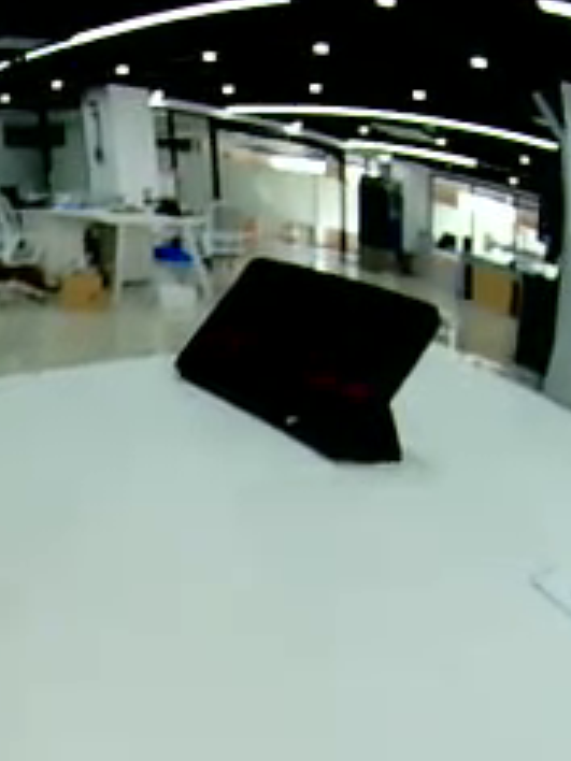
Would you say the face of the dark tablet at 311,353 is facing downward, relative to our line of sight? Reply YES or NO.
NO
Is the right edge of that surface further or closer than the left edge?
Closer.
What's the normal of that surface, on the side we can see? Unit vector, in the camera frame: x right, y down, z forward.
x=-0.47, y=-0.55, z=-0.69
